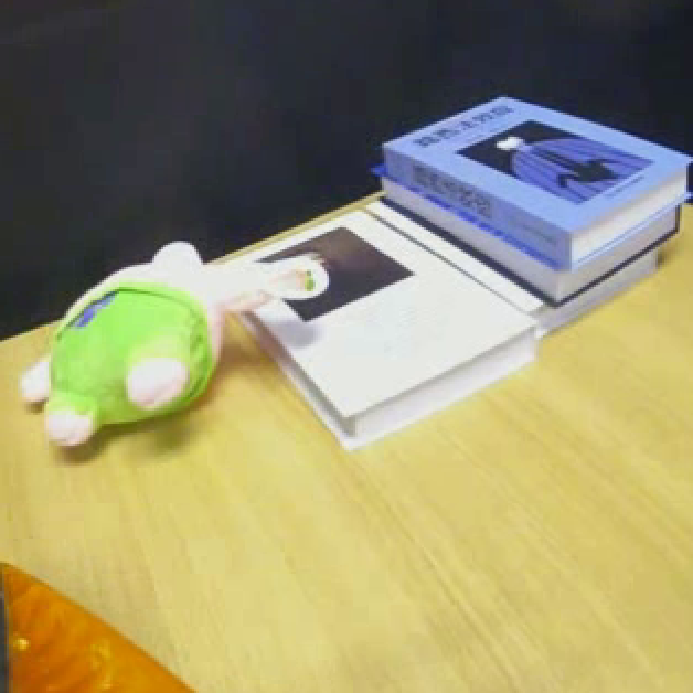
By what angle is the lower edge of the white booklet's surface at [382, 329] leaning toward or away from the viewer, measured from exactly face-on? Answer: Toward the viewer by 51 degrees.
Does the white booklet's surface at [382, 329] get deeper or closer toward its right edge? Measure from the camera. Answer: Closer.
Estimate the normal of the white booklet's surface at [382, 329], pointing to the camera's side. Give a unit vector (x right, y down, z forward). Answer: x=-0.13, y=-0.76, z=-0.63
